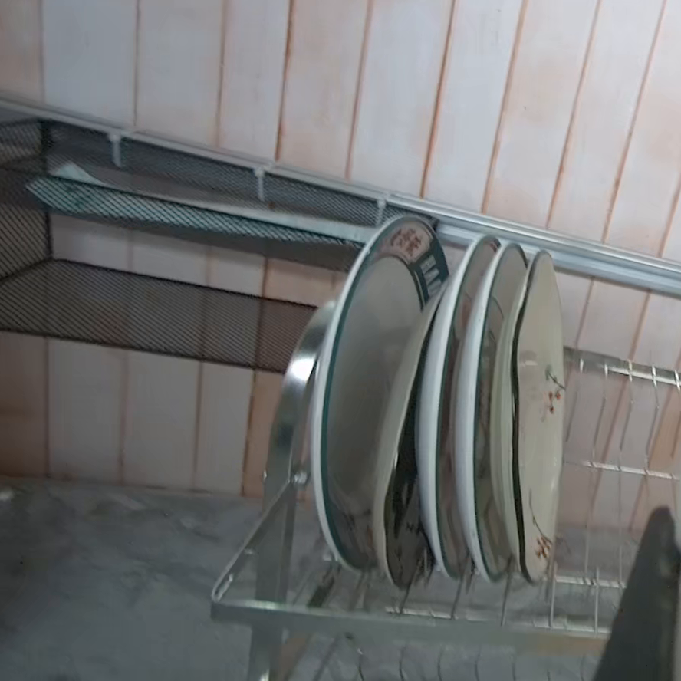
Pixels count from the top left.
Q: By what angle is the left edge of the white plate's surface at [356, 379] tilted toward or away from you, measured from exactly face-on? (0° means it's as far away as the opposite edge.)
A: 68° toward me
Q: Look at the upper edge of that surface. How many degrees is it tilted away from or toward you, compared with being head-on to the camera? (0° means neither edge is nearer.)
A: 5° away from me
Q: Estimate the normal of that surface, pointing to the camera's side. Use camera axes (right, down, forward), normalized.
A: (0.92, -0.03, -0.39)
